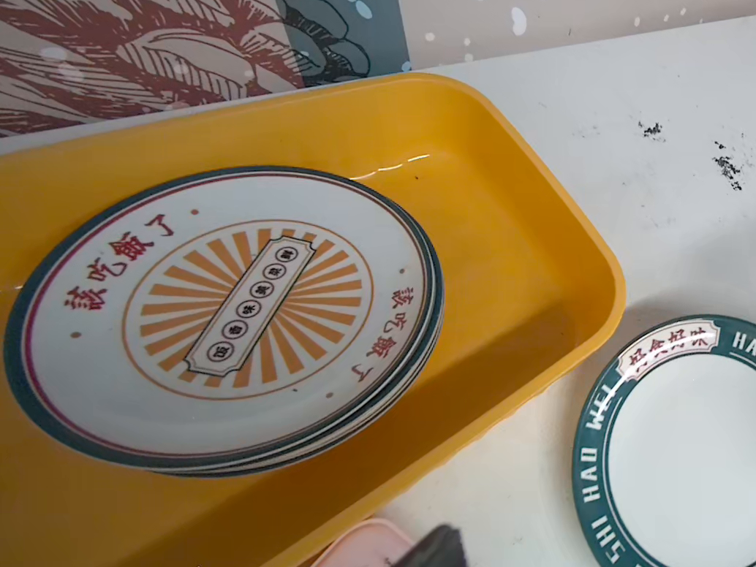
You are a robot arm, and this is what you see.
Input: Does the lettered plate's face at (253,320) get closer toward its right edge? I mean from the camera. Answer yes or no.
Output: Yes
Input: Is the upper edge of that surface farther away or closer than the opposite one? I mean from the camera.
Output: Farther away
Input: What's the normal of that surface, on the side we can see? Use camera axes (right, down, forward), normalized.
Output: [-0.15, -0.52, -0.84]
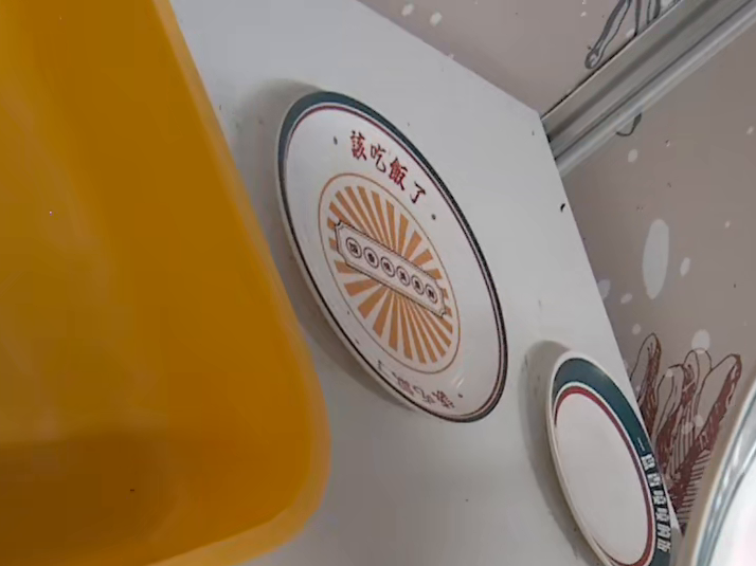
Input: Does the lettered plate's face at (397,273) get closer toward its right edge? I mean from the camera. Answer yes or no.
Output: No
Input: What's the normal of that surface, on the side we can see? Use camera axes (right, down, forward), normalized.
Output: [0.68, -0.50, -0.53]
